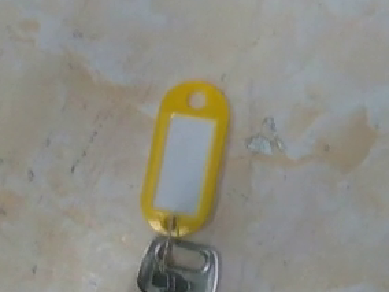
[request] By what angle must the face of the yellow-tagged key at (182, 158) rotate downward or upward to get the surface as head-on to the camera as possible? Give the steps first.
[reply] Normal (right, down, forward): x=-0.02, y=-0.14, z=-0.99
Result: Turn it downward by 7 deg
